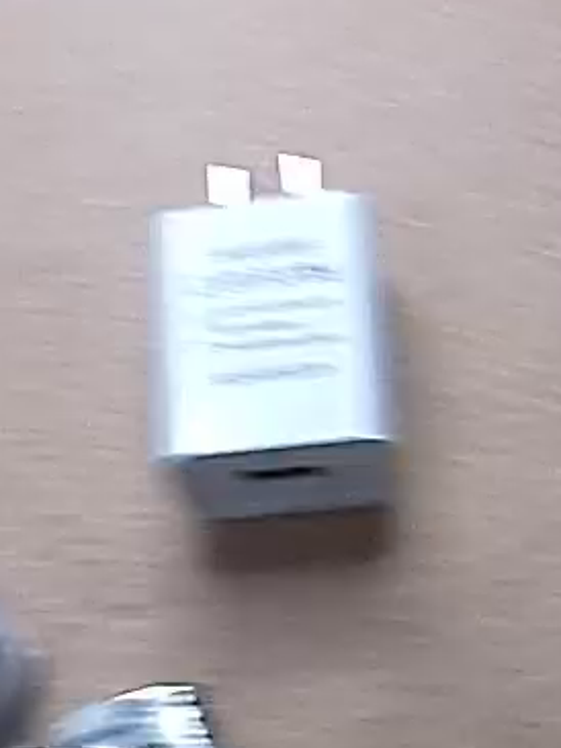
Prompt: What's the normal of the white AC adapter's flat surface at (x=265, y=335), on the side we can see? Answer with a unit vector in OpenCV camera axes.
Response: (-0.17, -0.50, -0.85)

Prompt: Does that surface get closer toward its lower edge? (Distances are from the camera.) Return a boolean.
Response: True

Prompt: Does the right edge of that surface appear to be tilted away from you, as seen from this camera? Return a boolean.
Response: False

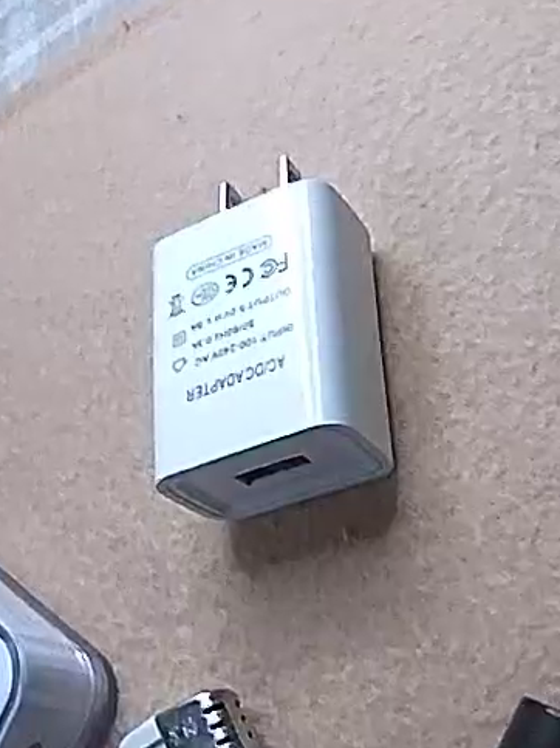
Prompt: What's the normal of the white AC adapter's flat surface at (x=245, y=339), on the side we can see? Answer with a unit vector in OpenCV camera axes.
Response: (-0.49, -0.39, -0.78)

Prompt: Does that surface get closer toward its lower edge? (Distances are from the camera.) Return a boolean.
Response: True

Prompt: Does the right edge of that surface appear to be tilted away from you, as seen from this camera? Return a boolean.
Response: False

